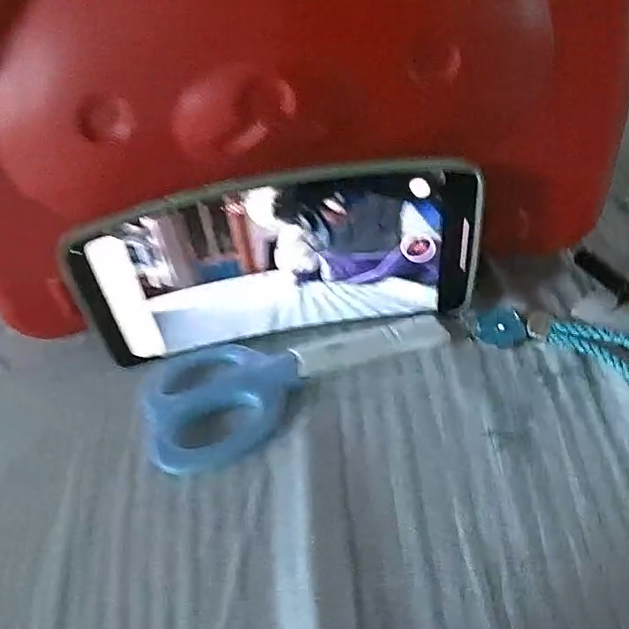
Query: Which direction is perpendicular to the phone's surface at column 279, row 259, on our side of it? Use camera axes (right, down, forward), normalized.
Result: (0.03, 0.55, -0.84)
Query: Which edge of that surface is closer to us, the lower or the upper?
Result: The upper edge
